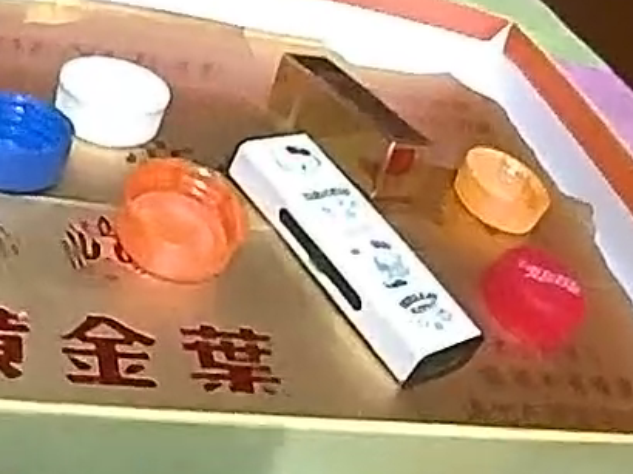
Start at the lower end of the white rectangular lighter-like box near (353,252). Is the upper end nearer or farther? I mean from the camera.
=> Farther.
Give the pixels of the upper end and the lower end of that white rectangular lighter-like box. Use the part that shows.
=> (251,136) and (451,372)
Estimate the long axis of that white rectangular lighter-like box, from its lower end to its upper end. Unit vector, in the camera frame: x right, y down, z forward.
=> x=-0.58, y=-0.68, z=0.45
